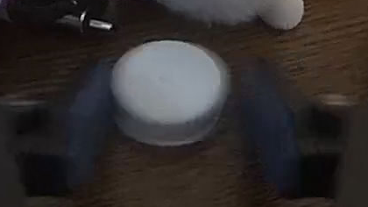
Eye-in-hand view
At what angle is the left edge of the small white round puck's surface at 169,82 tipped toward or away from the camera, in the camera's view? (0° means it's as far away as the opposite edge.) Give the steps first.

Normal (right, down, forward): [0.04, -0.54, -0.84]
Result: Toward by 2 degrees

